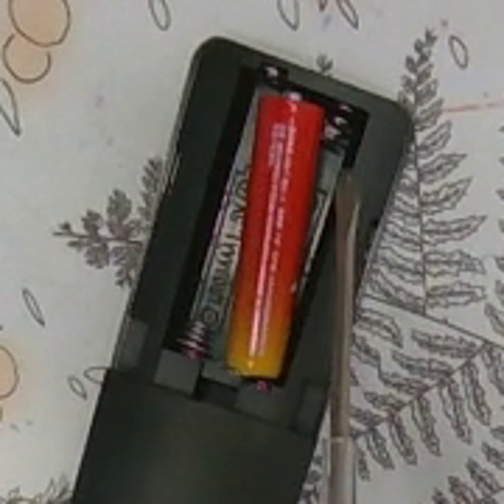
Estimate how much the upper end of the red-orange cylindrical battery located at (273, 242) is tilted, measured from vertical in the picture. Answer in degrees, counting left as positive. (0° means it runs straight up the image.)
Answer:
-8
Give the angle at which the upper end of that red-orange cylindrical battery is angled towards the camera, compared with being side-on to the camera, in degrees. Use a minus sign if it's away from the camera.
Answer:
-4
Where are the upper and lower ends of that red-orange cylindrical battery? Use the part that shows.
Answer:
(295, 94) and (253, 378)
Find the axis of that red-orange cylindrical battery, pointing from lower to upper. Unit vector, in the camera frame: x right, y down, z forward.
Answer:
(0.16, -0.98, 0.06)
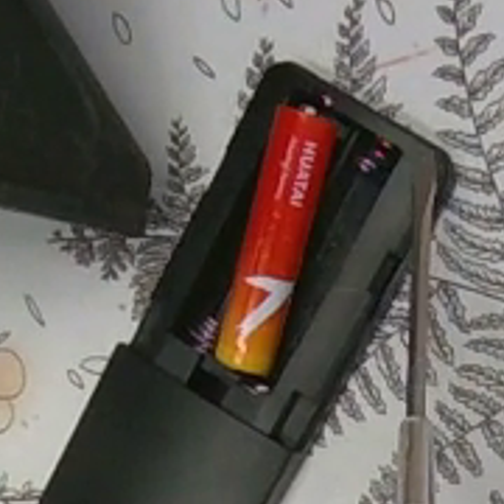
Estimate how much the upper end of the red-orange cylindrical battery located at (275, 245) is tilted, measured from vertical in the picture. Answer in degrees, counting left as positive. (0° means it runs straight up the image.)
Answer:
-16
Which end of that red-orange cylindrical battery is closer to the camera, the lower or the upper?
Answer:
the lower end
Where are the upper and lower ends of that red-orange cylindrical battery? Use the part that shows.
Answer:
(314, 110) and (240, 372)
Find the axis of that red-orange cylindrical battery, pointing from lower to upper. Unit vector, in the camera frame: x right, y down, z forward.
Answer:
(0.30, -0.95, 0.13)
